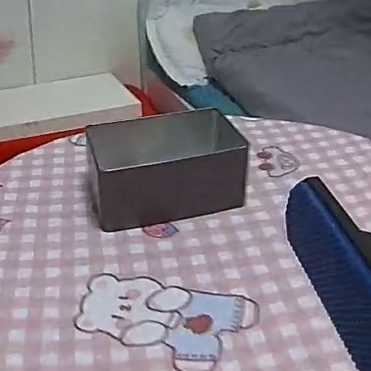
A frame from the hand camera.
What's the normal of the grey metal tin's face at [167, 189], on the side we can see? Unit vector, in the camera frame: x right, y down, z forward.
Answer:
[0.29, 0.50, -0.82]
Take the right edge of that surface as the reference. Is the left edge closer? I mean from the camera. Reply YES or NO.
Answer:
YES
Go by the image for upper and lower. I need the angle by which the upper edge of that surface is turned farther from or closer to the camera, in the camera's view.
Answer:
closer by 32 deg
